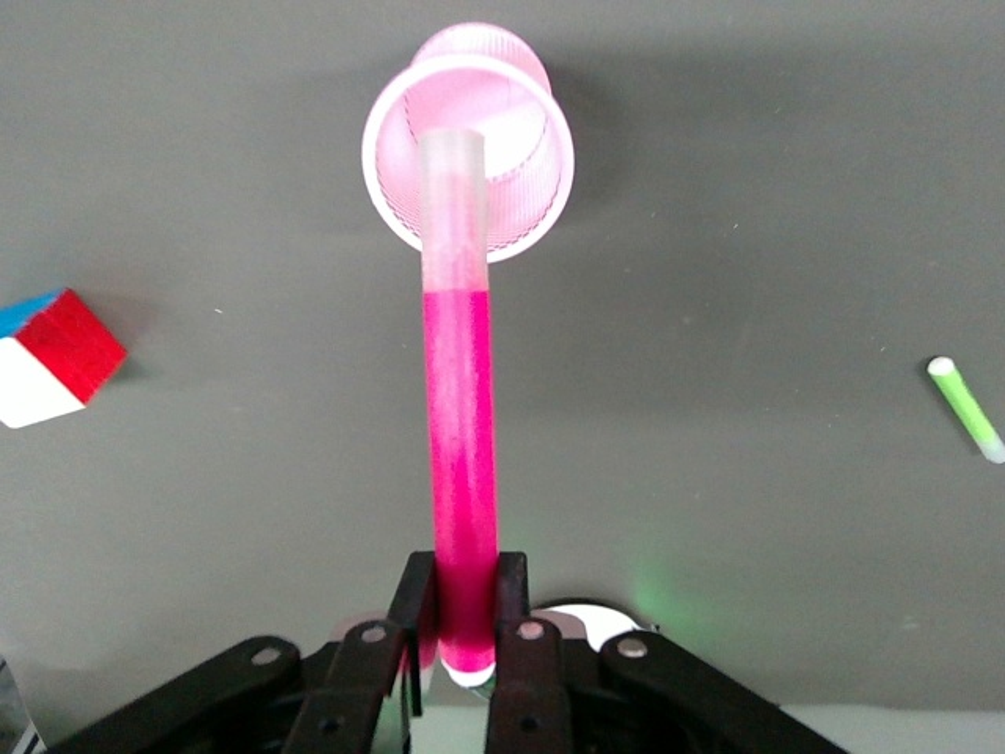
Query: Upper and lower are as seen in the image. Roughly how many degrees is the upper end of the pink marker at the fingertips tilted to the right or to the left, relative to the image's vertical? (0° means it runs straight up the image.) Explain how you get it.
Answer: Ends: upper (449, 129); lower (472, 685)
Result: To the left by 2 deg.
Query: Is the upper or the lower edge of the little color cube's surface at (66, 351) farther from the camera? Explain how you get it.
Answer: Normal (right, down, forward): x=0.94, y=-0.24, z=-0.23
Result: The upper edge.
